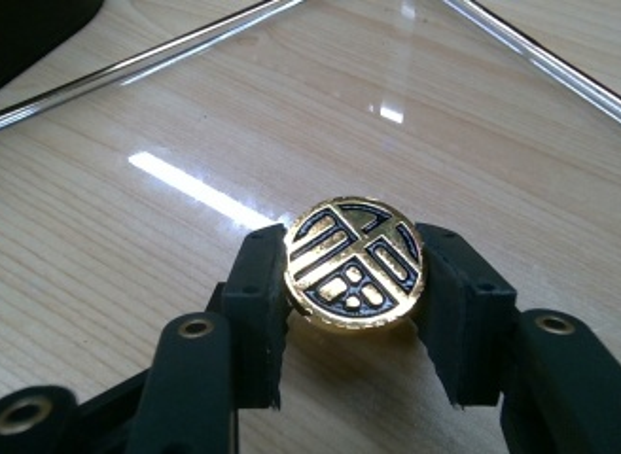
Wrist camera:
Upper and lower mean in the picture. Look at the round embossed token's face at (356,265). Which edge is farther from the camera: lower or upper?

The upper edge

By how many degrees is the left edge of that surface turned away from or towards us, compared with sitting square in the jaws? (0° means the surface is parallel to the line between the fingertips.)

5 deg away from us

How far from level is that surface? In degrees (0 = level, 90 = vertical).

6 deg

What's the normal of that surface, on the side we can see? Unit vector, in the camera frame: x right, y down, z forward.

(-0.08, -0.52, -0.85)

